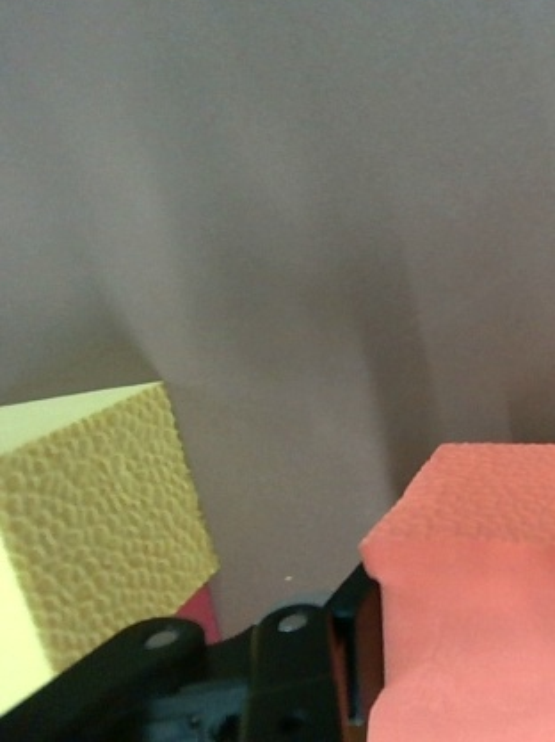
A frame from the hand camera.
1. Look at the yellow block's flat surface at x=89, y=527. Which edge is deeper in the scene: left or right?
Right.
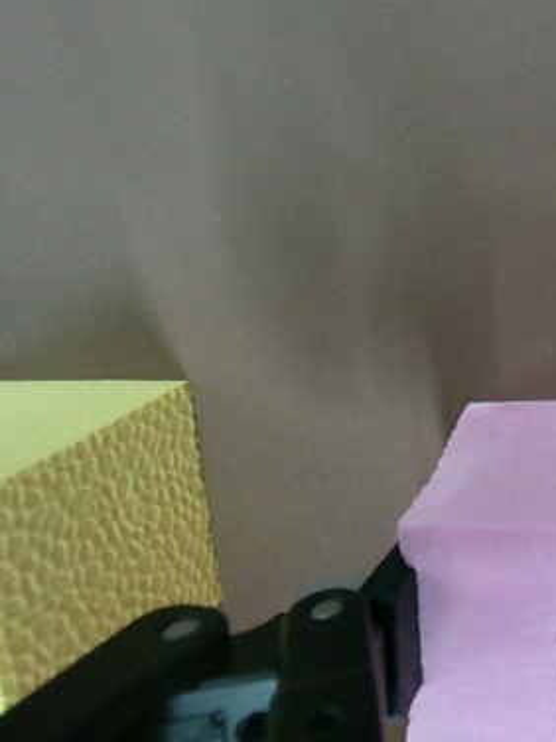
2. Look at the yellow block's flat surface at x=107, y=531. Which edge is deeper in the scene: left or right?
Right.
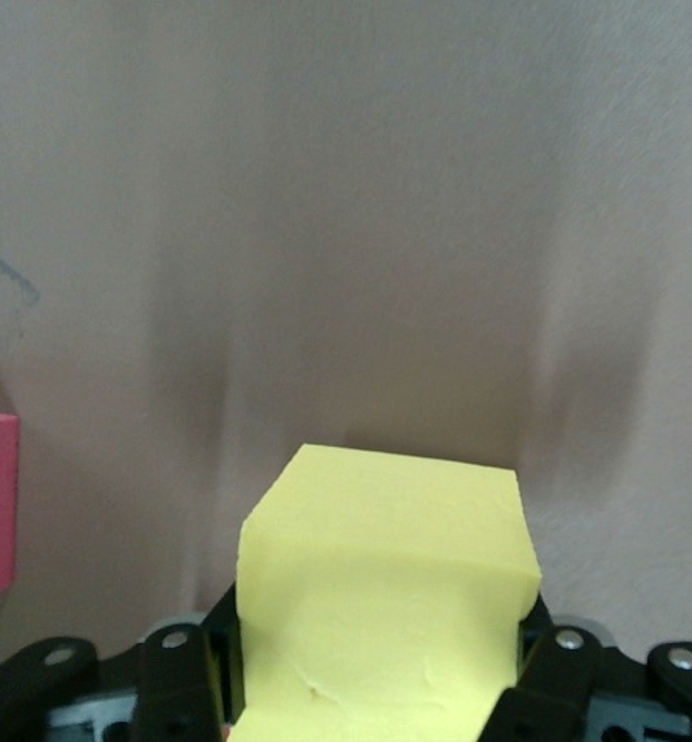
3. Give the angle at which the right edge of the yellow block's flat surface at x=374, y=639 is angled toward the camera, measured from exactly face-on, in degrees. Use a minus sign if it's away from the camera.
8
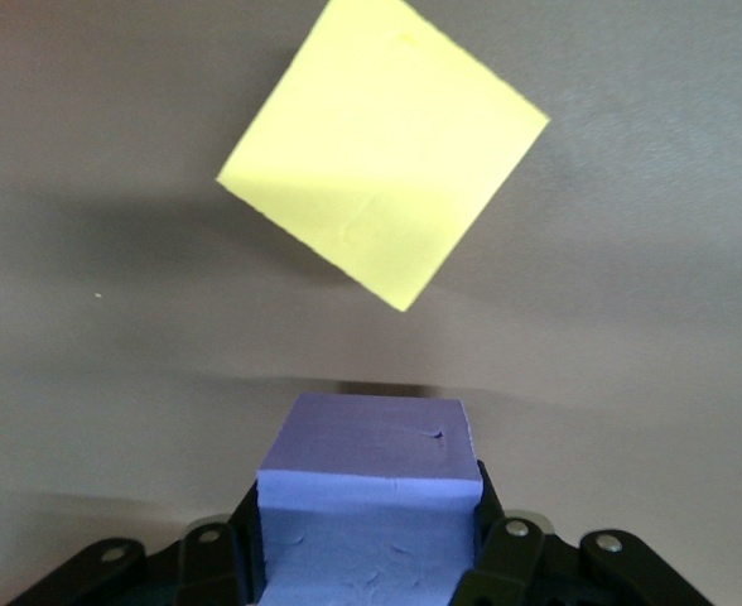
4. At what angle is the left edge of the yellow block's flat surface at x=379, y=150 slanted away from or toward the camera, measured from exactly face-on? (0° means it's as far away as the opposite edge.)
Away by 2 degrees.
